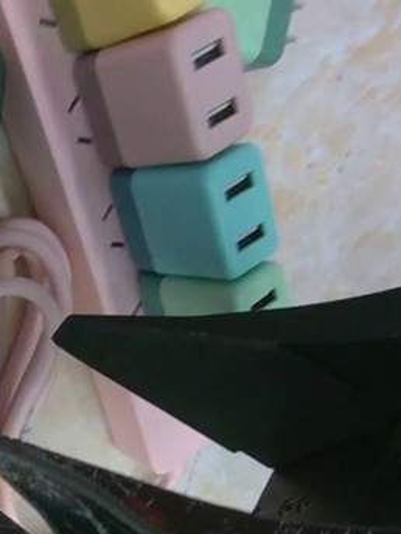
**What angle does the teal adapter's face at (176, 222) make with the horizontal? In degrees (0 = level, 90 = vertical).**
87 degrees

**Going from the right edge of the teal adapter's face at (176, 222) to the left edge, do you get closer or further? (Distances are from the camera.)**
Further

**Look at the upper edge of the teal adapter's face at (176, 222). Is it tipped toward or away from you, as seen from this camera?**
Toward me

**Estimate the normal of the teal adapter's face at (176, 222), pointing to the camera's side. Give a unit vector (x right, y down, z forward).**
(-0.62, 0.45, -0.65)

